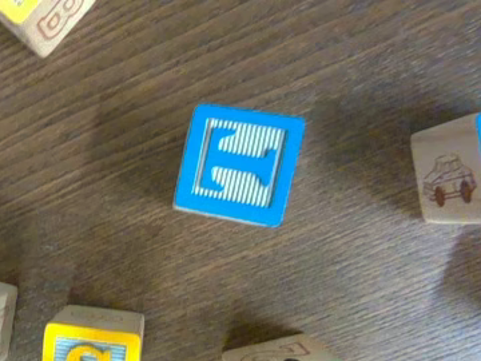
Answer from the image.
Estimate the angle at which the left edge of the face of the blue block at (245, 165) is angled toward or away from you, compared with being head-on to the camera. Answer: toward me by 8°
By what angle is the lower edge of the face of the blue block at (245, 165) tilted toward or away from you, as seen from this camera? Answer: toward me by 7°
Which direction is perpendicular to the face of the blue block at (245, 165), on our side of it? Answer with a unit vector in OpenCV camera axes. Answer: x=0.13, y=-0.09, z=-0.99
